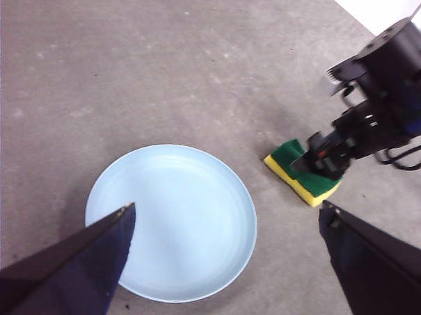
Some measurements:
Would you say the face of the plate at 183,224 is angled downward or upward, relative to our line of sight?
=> upward
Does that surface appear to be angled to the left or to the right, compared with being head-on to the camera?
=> to the right
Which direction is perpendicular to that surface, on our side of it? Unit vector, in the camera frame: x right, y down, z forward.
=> x=0.25, y=-0.59, z=-0.77
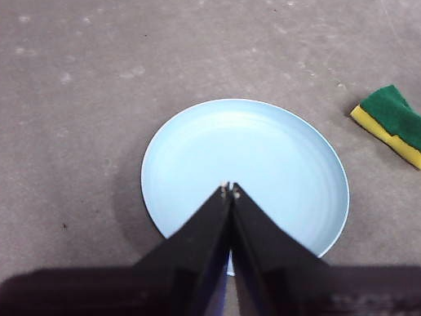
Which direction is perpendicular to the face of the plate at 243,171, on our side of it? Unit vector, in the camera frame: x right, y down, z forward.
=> x=0.08, y=-0.60, z=-0.80
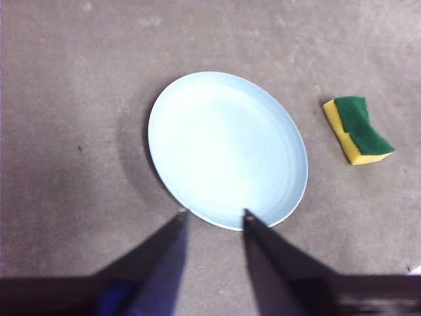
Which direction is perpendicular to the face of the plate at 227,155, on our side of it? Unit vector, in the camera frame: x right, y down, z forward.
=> x=0.37, y=-0.41, z=-0.84
